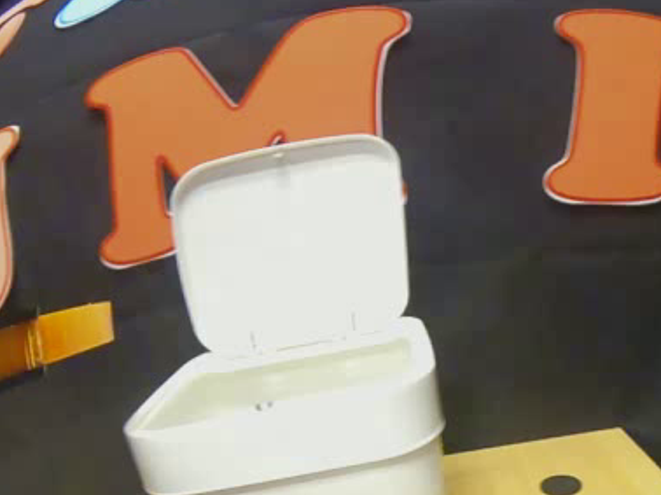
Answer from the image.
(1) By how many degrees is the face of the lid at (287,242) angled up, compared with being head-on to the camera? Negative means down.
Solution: -6
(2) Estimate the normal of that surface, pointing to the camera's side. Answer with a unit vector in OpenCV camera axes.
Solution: x=-0.04, y=0.12, z=-0.99
